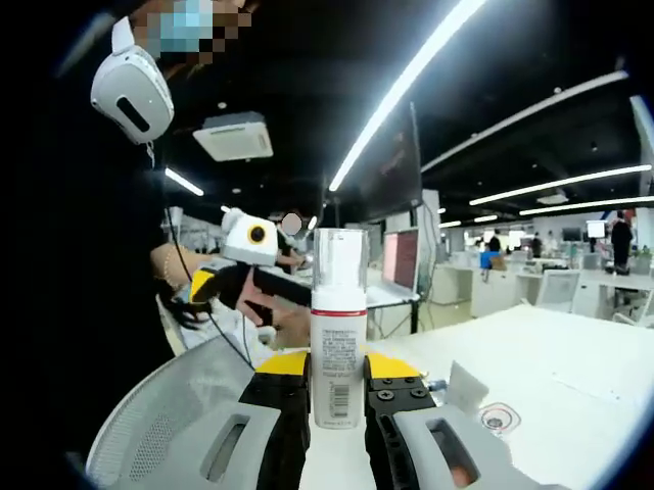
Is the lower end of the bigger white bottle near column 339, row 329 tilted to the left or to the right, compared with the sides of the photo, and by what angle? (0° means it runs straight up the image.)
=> left by 2 deg
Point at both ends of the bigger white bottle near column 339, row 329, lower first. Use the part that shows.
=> column 335, row 428 and column 342, row 229
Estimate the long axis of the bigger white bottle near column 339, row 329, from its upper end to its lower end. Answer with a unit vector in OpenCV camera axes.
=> (-0.04, 0.99, -0.13)
